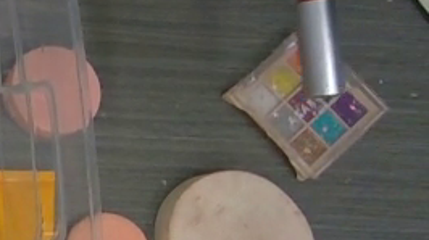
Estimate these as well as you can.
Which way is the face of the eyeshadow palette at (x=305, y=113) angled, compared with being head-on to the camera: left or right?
Right
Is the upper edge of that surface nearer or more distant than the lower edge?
More distant
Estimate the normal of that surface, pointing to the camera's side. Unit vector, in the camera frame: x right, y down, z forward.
(0.58, -0.23, -0.79)
